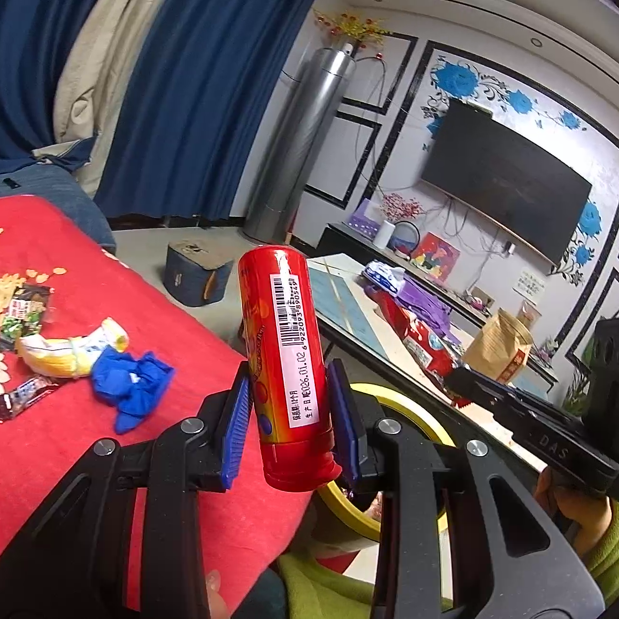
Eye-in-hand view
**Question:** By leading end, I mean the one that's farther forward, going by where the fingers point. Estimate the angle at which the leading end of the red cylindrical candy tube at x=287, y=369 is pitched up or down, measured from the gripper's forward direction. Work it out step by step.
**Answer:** Ends: upper x=271, y=244; lower x=305, y=492
Axis, lower to upper (right, down, forward): [-0.15, -0.97, 0.19]
Fingers: [-0.08, -0.29, 0.95]
Result: 61° up

